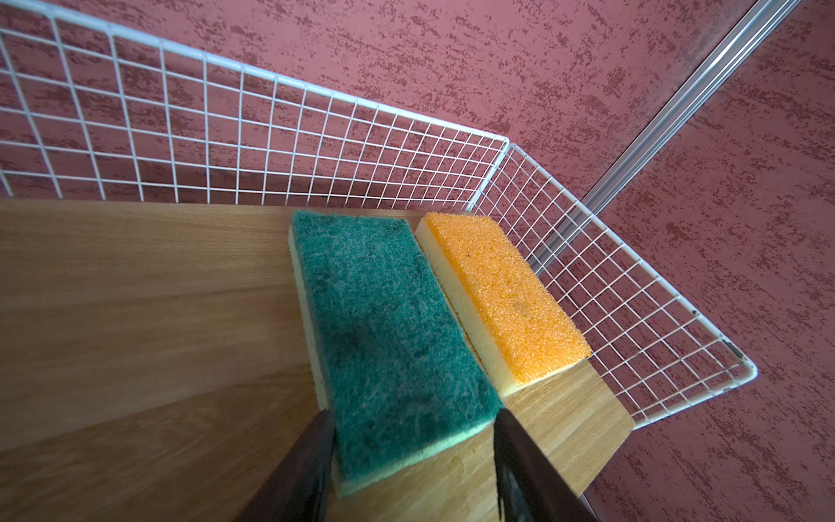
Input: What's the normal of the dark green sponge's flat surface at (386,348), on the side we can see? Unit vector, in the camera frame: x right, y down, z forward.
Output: x=0.39, y=-0.68, z=-0.62
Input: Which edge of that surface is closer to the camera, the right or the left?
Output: the left edge
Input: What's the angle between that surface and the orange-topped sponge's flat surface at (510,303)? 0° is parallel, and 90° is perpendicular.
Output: 2°
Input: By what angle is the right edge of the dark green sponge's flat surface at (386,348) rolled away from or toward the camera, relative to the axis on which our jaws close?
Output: 22° away from the camera
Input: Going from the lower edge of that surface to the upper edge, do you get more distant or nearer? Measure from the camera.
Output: more distant
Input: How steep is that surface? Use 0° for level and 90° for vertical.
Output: 2°
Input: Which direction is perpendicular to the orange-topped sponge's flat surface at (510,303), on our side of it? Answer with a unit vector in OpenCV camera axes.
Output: x=0.42, y=-0.68, z=-0.60
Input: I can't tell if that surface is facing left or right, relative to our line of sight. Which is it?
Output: right
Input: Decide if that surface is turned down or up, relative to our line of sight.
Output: up
